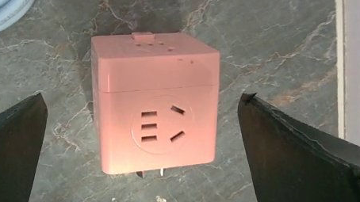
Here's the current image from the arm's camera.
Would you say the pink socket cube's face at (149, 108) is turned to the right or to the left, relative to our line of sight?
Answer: right
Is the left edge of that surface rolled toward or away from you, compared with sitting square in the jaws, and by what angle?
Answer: 11 degrees toward
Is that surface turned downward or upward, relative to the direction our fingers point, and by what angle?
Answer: 36 degrees up
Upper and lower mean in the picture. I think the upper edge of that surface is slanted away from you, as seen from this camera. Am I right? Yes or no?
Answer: no
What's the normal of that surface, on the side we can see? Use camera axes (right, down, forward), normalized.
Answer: x=0.27, y=0.35, z=-0.90
